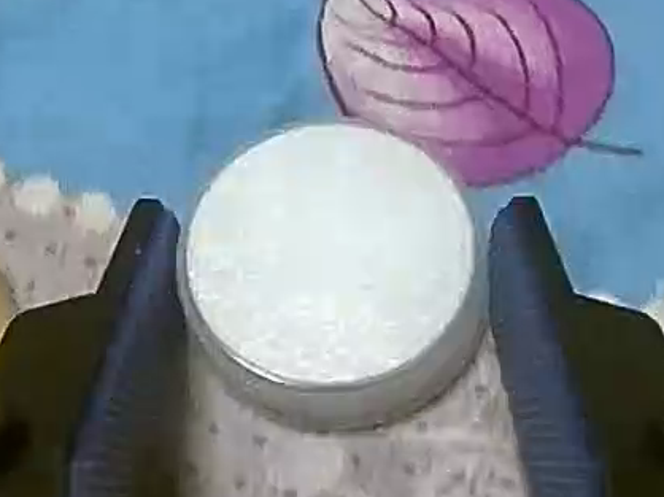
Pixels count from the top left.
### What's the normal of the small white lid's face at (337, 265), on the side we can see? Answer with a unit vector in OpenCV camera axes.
[-0.02, -0.40, -0.92]

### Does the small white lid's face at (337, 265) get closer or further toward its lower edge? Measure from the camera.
closer

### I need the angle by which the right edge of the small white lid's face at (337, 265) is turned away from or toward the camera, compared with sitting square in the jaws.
toward the camera by 1°

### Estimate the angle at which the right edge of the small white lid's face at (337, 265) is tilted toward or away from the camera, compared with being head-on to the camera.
toward the camera by 1°

